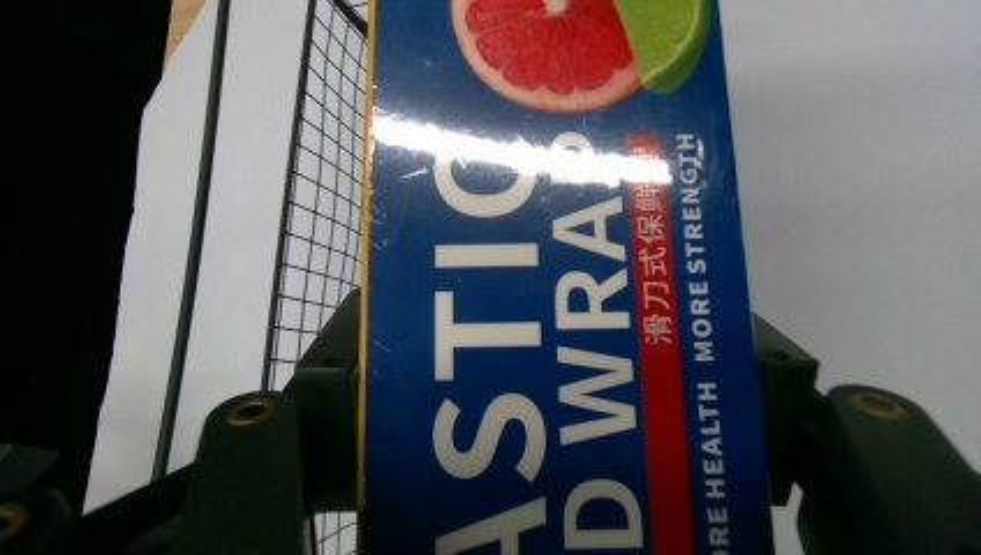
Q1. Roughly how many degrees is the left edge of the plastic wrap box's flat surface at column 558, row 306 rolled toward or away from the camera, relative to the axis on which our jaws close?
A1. 0°

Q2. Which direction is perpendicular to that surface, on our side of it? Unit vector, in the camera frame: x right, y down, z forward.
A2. x=0.01, y=-0.18, z=-0.98

